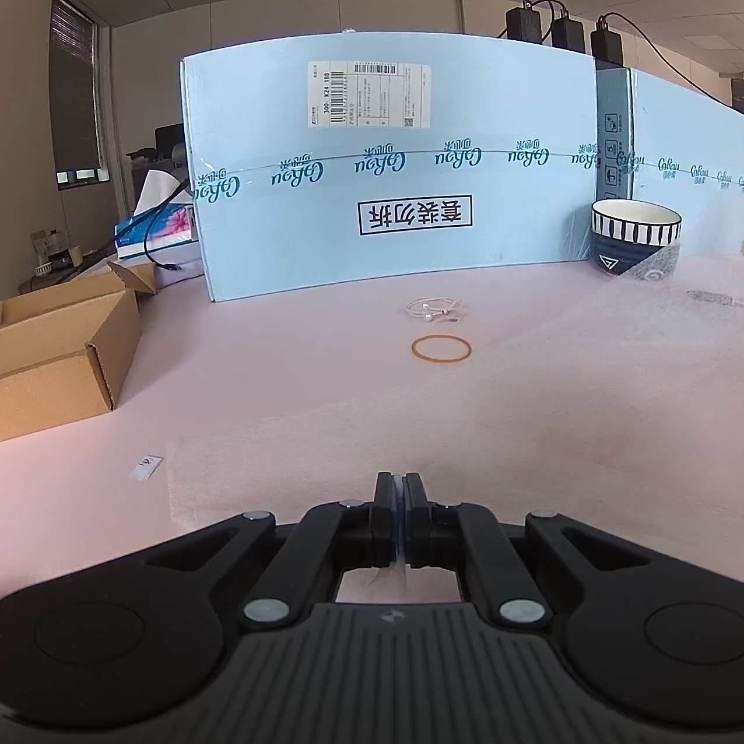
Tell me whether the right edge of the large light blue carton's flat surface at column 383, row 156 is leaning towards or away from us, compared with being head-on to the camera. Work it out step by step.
Normal (right, down, forward): [0.17, 0.46, -0.87]
Result: Away from us
